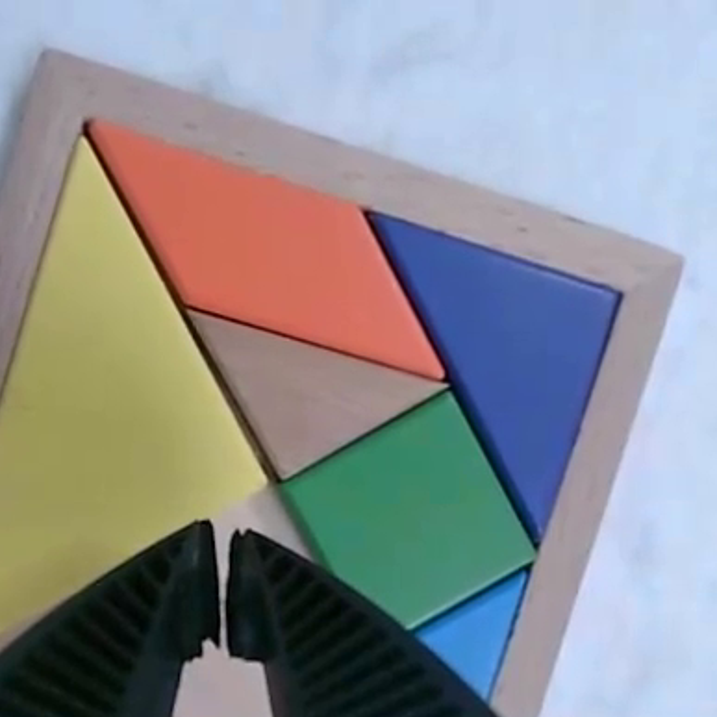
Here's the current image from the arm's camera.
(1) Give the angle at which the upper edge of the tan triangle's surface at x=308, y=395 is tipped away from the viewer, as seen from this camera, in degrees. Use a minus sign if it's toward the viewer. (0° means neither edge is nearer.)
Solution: 3
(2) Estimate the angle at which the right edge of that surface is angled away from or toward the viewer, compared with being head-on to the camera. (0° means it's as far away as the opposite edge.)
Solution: Away by 6 degrees.
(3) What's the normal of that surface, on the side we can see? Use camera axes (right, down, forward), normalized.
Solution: [0.17, -0.09, -0.98]
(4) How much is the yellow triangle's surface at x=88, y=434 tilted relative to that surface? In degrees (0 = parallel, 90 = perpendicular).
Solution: 3 degrees.
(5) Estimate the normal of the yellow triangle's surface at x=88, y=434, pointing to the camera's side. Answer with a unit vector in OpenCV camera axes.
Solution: [0.15, -0.04, -0.99]
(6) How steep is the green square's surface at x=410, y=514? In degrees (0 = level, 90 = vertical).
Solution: 1 degree.
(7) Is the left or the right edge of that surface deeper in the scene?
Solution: Right.
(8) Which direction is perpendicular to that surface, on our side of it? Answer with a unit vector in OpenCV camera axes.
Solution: [0.17, -0.07, -0.98]
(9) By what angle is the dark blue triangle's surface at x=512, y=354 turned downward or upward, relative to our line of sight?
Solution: Up by 5 degrees.
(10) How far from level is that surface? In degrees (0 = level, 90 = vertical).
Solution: 3 degrees.
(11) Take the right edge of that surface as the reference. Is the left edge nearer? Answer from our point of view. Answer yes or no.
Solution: Yes.
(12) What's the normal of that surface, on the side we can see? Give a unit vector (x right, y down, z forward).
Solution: [0.20, -0.09, -0.98]
